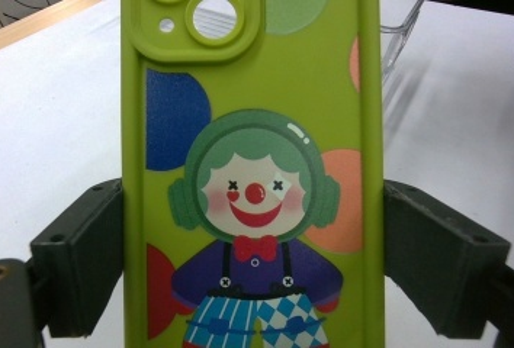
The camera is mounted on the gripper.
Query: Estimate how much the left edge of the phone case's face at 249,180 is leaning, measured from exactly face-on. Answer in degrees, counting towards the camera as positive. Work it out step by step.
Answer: Normal (right, down, forward): x=0.09, y=0.05, z=-1.00
Result: 4
